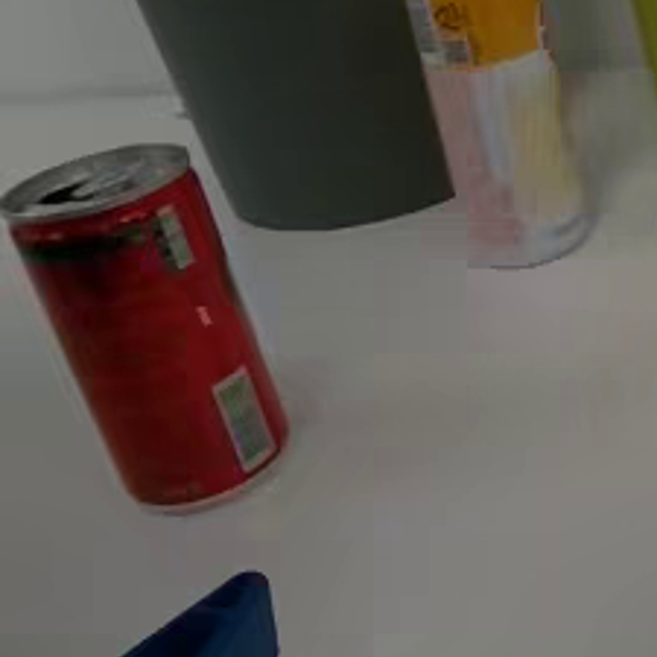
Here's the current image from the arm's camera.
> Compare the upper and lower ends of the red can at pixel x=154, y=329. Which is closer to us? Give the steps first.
Ends: upper x=86, y=156; lower x=221, y=497
Axis, lower to upper (right, down, forward): (-0.27, -0.86, -0.42)
Result: Upper.
